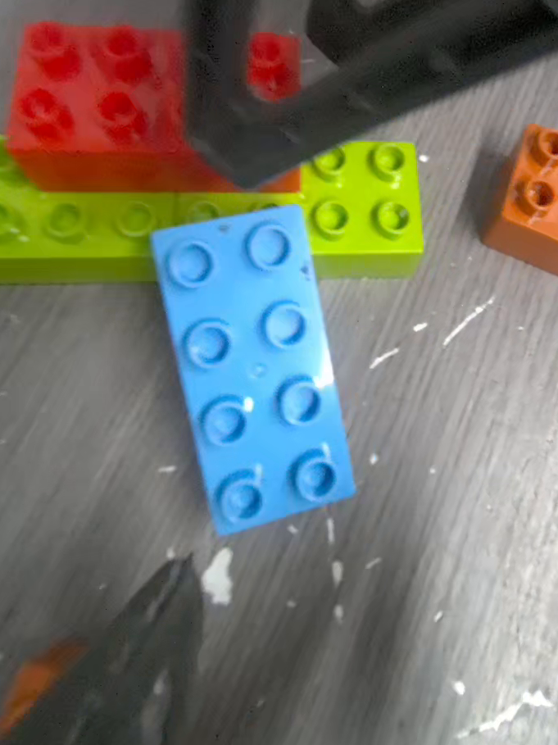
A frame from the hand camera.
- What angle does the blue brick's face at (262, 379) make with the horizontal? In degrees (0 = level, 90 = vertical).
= 18°
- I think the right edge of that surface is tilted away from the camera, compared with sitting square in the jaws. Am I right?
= yes
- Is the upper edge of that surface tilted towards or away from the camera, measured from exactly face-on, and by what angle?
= 7° towards
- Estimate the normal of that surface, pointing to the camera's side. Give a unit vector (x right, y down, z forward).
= [0.04, 0.12, -0.99]
